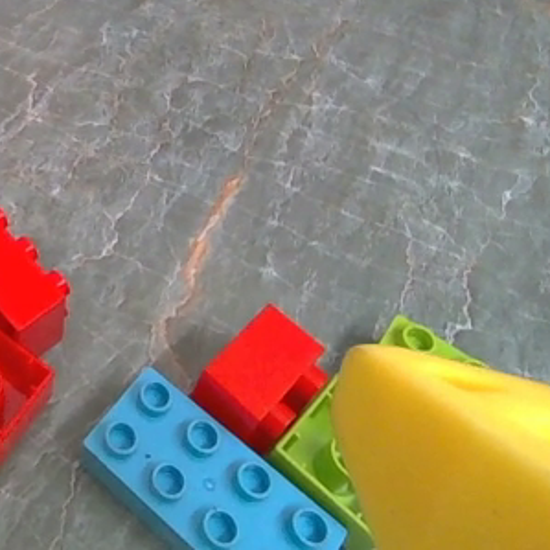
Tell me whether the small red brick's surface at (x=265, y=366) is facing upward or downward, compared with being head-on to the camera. up
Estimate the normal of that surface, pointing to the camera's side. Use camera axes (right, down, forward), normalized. x=0.24, y=-0.47, z=-0.85
